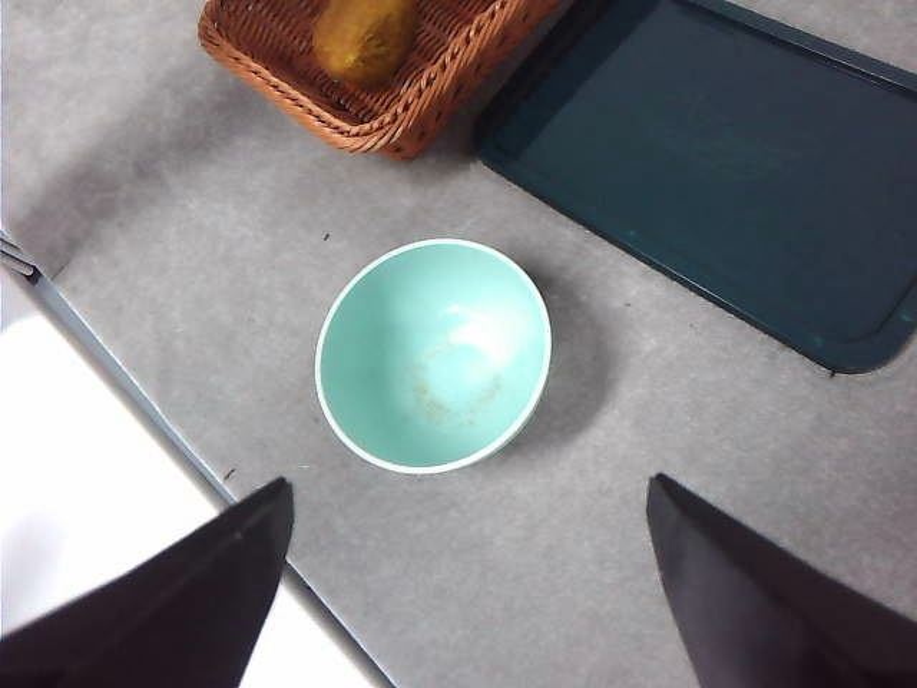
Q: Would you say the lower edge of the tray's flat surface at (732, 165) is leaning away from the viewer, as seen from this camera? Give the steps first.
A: Normal (right, down, forward): [-0.28, -0.32, -0.90]
Result: nope
